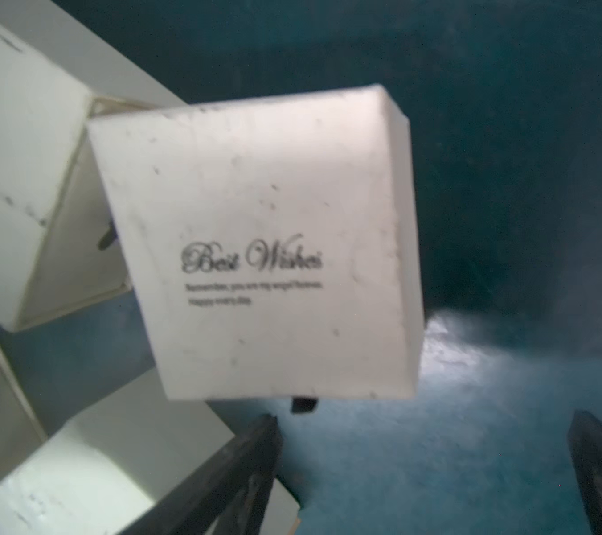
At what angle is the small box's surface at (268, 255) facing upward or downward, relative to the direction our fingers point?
Upward by 16°
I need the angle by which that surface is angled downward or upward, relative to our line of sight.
Downward by 10°
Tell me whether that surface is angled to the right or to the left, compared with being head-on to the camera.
To the left
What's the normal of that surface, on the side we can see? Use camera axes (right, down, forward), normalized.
(-0.38, 0.19, -0.90)
